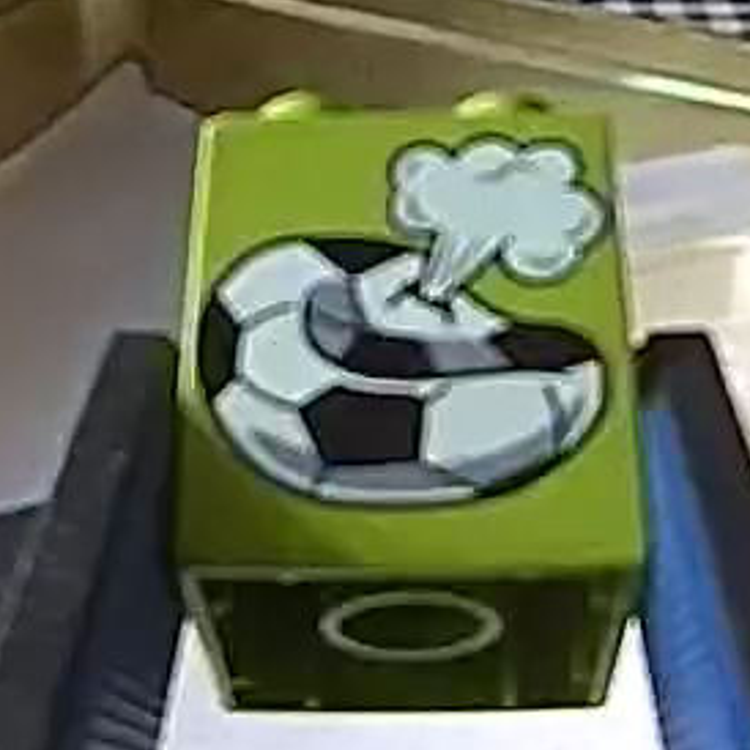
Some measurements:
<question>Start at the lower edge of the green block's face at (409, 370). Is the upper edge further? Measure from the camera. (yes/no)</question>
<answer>yes</answer>
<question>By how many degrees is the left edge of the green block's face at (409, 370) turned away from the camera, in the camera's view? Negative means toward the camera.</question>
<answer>0</answer>
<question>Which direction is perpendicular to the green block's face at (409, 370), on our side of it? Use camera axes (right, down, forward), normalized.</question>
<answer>[-0.01, -0.50, -0.87]</answer>
